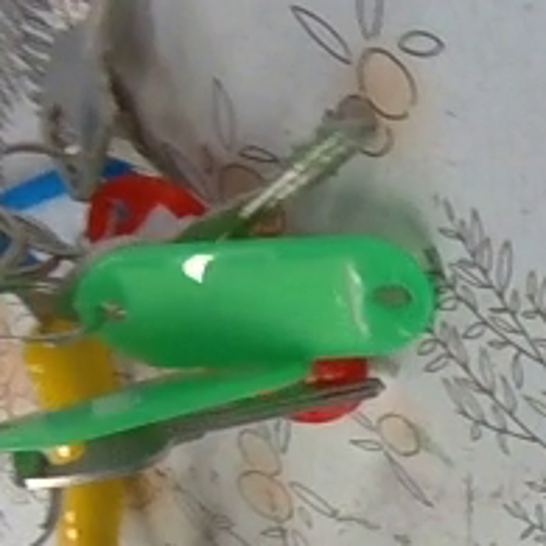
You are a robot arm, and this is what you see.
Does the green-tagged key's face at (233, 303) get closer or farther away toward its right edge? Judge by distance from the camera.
closer
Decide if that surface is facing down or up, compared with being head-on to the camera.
down
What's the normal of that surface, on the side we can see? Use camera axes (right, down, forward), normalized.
(-0.26, 0.31, -0.92)
